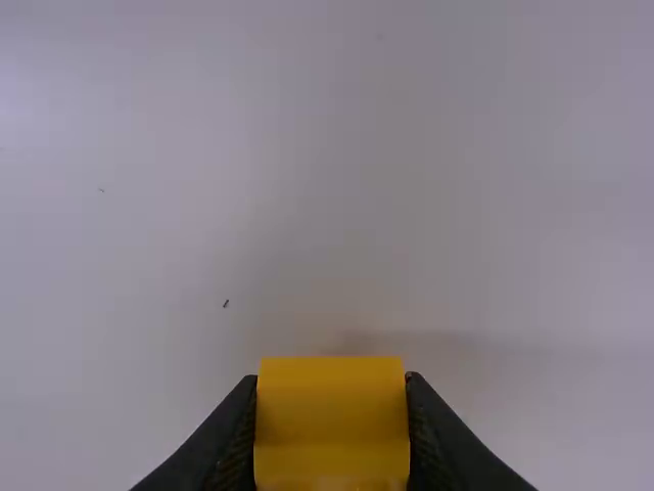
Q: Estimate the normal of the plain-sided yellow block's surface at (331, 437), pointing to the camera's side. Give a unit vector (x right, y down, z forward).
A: [0.02, -0.26, -0.97]
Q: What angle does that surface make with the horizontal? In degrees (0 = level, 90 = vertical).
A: 30°
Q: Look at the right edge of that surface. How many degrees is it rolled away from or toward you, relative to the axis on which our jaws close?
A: away by 2°
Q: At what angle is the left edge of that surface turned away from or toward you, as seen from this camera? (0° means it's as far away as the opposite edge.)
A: toward by 2°
